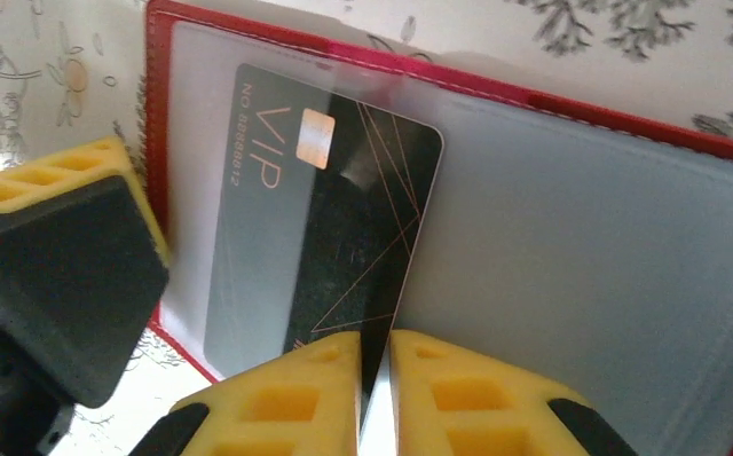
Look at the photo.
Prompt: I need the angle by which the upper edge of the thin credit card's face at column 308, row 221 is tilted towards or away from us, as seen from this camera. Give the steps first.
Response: Normal (right, down, forward): [-0.52, 0.25, -0.82]
Result: 18° towards.

